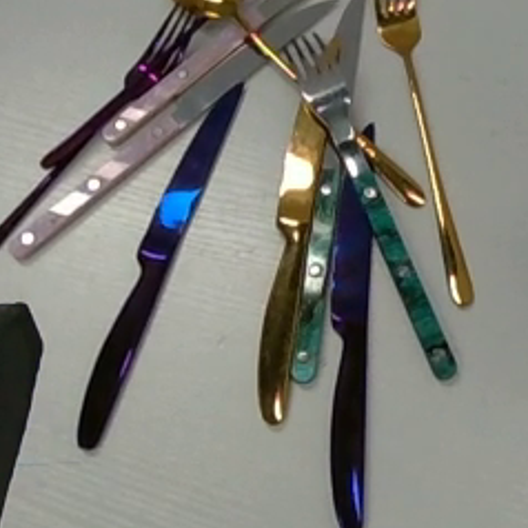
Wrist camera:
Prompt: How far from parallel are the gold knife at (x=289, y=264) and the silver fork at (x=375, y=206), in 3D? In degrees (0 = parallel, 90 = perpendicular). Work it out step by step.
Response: Ends: upper (x=311, y=108); lower (x=266, y=423)
Axis, lower to upper (right, down, forward): [0.15, -0.96, 0.26]
Other ends: upper (x=301, y=36); lower (x=449, y=379)
Other axis, lower to upper: [-0.33, -0.89, 0.32]
Result: 28 degrees

